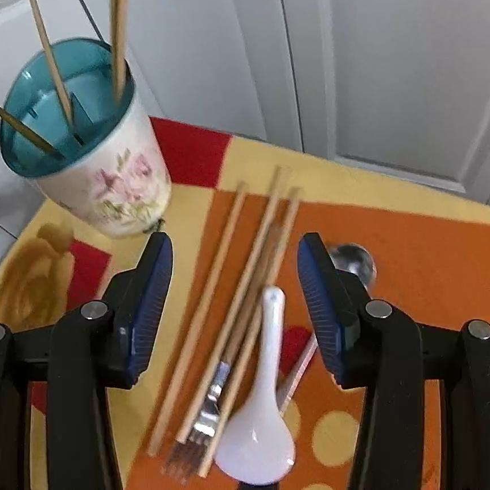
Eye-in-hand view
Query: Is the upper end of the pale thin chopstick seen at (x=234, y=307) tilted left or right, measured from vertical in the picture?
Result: right
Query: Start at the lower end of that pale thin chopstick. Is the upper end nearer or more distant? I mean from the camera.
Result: more distant
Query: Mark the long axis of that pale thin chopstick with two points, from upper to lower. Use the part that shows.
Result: (x=284, y=167) and (x=178, y=442)
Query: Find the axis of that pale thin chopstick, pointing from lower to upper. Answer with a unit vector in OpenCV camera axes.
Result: (0.33, -0.88, 0.34)
